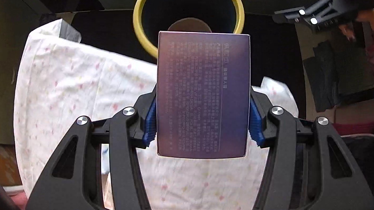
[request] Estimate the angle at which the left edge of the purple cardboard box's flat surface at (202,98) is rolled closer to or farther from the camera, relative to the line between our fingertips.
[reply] 0°
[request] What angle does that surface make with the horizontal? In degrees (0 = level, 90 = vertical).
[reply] 11°
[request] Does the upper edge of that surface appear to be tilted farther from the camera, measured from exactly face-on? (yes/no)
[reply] no
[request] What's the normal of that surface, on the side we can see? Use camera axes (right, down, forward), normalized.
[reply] (-0.07, 0.19, -0.98)
